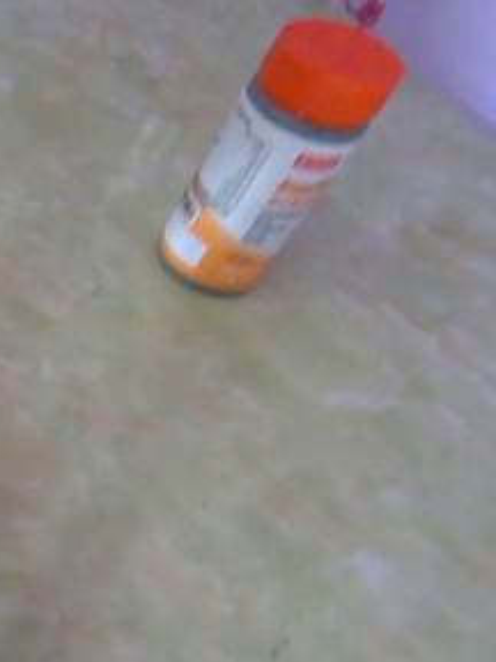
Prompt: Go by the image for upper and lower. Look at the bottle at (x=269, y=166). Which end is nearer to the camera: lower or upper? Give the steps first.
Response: Ends: lower (x=192, y=283); upper (x=360, y=27)
Axis, upper to lower (right, down, forward): [-0.47, 0.71, 0.52]
Result: the upper end

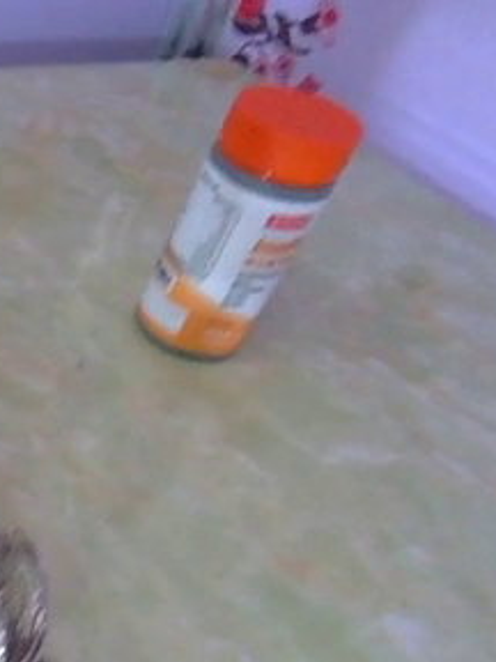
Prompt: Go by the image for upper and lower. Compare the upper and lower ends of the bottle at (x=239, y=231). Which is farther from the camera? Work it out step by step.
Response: Ends: upper (x=314, y=93); lower (x=173, y=351)
Axis, lower to upper (right, down, forward): [0.42, -0.79, -0.45]
Result: the lower end

